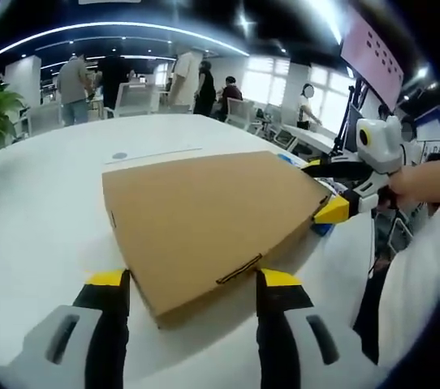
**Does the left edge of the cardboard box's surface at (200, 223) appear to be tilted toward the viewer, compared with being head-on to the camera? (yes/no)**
Yes

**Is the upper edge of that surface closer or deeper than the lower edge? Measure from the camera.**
Deeper

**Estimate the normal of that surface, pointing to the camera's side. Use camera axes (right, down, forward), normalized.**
[0.23, -0.78, -0.58]

